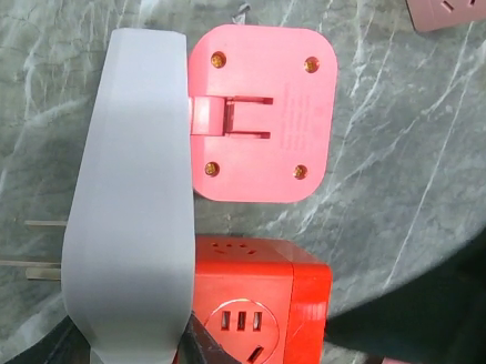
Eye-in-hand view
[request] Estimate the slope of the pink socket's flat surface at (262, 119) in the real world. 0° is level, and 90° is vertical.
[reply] 15°
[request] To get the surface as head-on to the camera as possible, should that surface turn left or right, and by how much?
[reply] turn it 28° left
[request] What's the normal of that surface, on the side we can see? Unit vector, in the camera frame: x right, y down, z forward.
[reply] [0.43, -0.02, -0.90]
